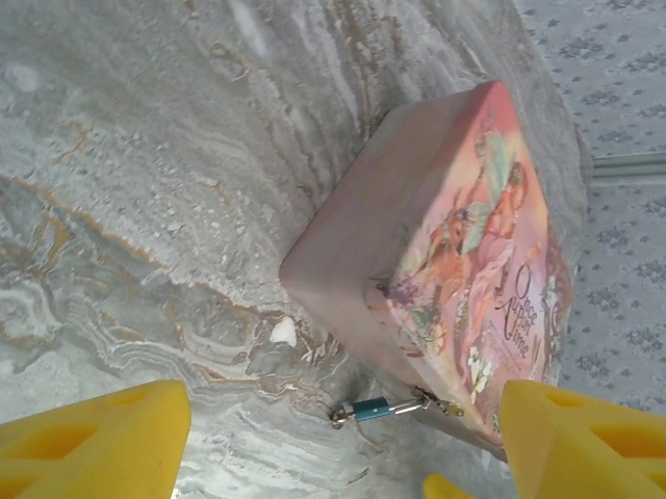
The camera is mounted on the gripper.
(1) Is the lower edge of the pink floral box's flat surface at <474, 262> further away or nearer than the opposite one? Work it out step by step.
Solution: Normal (right, down, forward): x=0.69, y=0.08, z=-0.72
Result: further away
